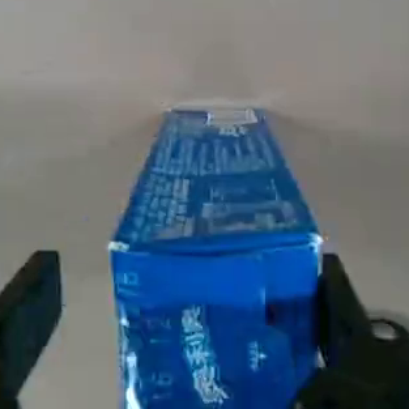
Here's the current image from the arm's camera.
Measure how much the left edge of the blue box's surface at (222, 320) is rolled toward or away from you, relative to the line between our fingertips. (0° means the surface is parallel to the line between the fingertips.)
4° toward
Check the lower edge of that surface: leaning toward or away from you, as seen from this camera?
away
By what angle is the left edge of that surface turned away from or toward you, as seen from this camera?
4° toward
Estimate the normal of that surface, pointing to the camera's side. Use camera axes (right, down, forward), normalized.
[0.03, 0.30, -0.95]
